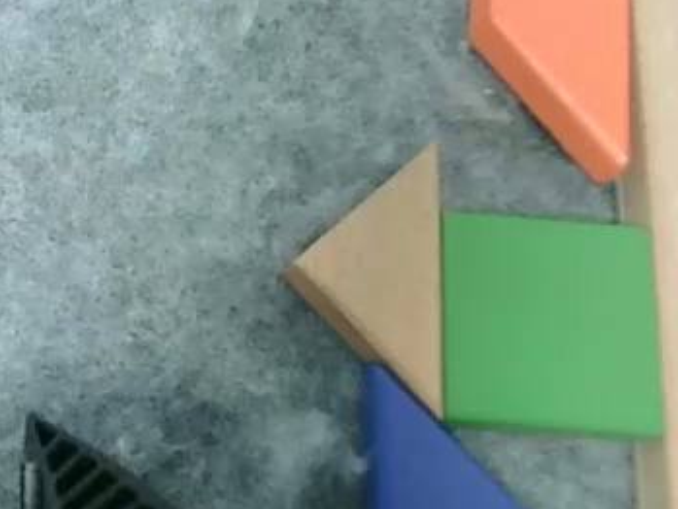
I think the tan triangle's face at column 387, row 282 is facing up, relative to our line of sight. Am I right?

yep

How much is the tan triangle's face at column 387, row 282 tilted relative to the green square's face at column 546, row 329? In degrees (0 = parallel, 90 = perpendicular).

2 deg

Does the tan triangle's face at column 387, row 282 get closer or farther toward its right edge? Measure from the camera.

farther

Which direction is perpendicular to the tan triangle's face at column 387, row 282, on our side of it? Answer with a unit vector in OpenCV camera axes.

(0.29, -0.31, -0.90)

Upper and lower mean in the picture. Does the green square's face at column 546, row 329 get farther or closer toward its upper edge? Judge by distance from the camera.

farther

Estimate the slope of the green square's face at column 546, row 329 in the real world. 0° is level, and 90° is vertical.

0 deg

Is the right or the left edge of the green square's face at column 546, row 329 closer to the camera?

left

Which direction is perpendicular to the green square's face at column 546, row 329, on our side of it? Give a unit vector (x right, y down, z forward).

(0.28, -0.29, -0.91)

